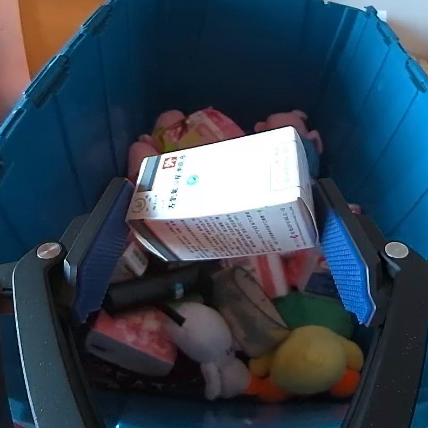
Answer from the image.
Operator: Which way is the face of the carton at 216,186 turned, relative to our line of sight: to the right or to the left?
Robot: left
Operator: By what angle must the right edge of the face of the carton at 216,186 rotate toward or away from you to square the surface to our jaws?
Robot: turn it away from me by 21 degrees
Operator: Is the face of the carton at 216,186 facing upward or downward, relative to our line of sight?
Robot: up
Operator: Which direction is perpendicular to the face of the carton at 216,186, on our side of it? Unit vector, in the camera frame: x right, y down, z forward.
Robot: x=-0.37, y=-0.52, z=-0.77
